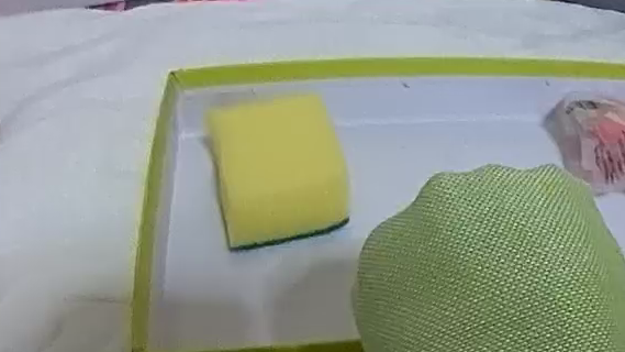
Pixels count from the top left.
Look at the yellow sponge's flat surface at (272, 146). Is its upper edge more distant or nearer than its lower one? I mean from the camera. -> More distant
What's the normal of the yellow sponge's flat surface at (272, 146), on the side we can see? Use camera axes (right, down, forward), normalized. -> x=-0.05, y=-0.70, z=-0.71
